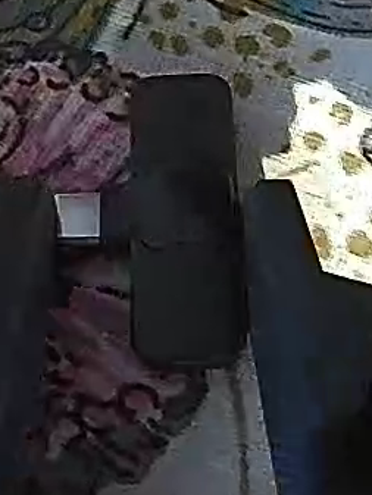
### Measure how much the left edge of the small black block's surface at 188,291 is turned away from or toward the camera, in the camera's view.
1 deg toward

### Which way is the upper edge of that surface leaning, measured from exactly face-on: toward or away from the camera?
Away

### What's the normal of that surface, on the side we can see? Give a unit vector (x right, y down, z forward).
(0.02, -0.23, -0.97)

